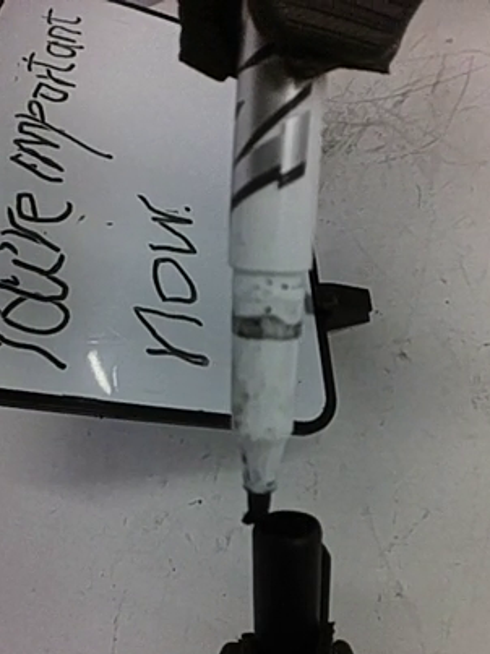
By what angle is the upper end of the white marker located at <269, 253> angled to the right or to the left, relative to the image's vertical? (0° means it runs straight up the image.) Right by 3 degrees
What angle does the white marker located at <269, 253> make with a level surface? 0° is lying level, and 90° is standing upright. 39 degrees
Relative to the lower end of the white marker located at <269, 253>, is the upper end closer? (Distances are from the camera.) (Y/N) Y
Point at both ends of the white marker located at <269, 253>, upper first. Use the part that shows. <283, 10> and <259, 497>
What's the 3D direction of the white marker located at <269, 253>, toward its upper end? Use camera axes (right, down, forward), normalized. [0.03, -0.94, -0.33]
